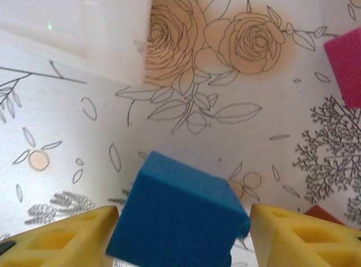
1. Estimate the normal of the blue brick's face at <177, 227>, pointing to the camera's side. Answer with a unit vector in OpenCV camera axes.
x=-0.01, y=0.07, z=-1.00
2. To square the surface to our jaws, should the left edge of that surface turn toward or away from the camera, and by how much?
0°
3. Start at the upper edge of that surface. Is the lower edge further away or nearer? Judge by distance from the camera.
Further away
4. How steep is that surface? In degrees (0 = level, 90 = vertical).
3°
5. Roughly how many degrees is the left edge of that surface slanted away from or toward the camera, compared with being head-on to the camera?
1° away from the camera
